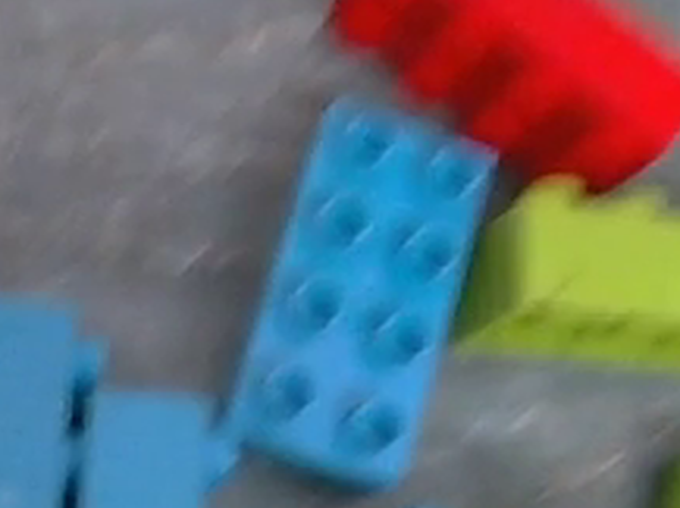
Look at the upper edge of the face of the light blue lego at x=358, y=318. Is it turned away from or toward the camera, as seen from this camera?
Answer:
Away from the camera.
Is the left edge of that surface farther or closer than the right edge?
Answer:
Closer.
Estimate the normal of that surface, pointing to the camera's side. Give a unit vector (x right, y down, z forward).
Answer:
x=0.29, y=-0.28, z=-0.91
